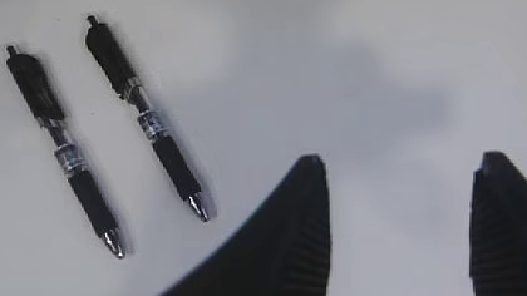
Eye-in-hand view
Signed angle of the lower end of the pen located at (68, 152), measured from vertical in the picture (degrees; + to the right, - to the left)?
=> 26
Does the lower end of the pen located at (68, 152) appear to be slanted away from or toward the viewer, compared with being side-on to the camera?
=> Toward the viewer
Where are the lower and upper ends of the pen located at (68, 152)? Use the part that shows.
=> (120, 258) and (14, 44)
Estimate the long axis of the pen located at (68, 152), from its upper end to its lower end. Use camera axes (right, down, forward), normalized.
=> x=0.50, y=0.83, z=-0.26
